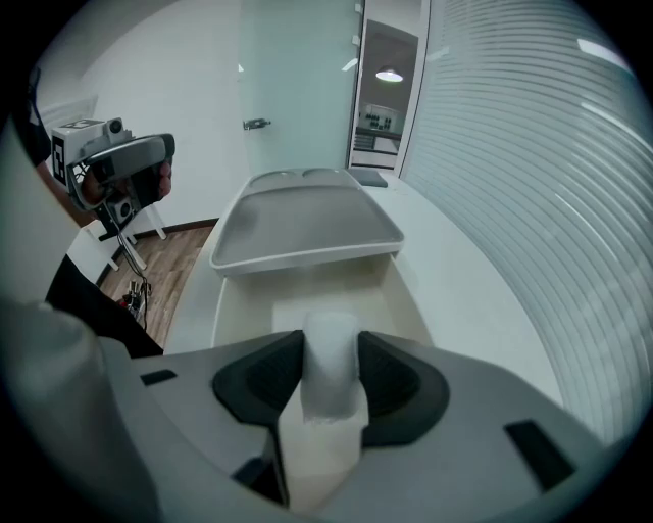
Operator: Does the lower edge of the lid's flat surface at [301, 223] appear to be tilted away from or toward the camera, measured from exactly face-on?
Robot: toward
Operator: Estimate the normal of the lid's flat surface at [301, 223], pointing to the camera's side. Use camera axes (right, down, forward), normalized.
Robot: x=0.03, y=-0.64, z=-0.77
